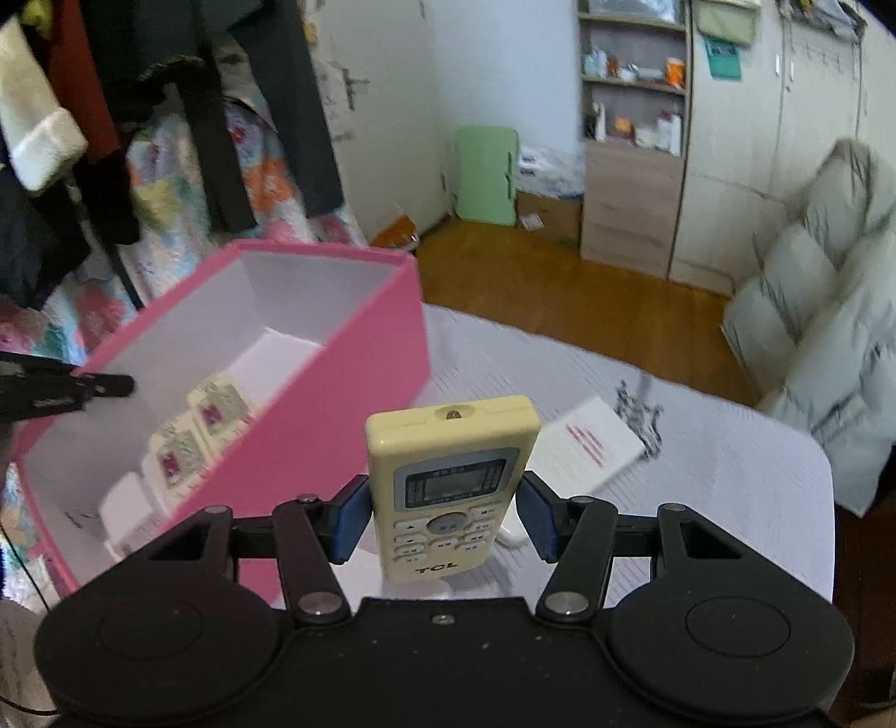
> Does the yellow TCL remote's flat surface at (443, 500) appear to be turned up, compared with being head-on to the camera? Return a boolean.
False
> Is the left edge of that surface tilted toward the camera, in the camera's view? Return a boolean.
True
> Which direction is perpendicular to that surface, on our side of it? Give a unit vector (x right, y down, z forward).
x=0.24, y=0.61, z=-0.76
